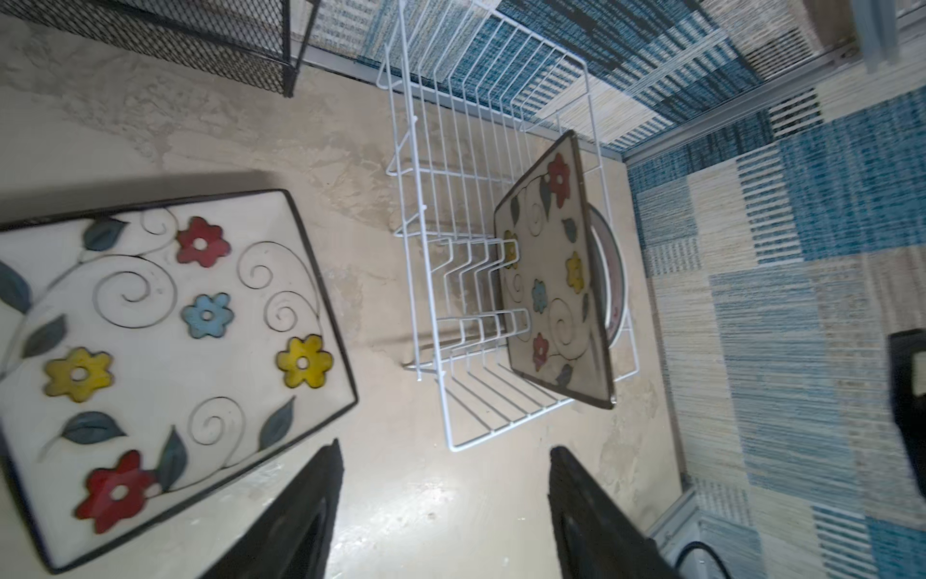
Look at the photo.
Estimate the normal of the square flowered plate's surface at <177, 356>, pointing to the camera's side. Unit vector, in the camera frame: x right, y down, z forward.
x=0.66, y=-0.14, z=-0.74

